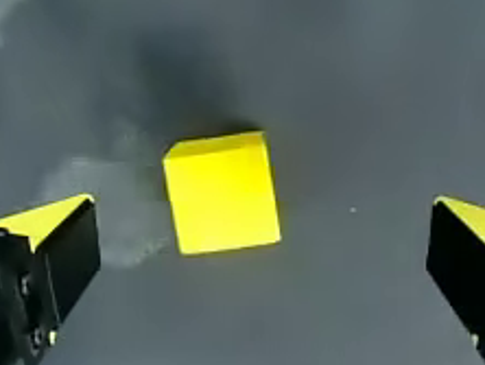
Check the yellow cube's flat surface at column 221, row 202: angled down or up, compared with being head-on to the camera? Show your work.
Normal (right, down, forward): x=0.00, y=0.24, z=-0.97
Result: down

